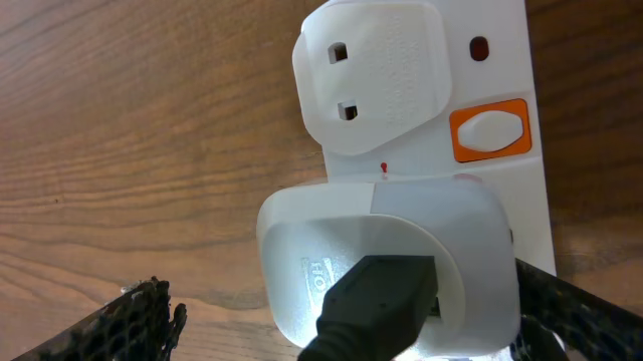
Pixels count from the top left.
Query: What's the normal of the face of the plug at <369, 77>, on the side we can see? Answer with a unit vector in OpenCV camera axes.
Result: x=-0.44, y=0.17, z=-0.88
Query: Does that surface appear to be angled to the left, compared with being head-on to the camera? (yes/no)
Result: yes
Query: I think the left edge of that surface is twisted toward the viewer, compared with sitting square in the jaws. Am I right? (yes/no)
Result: no
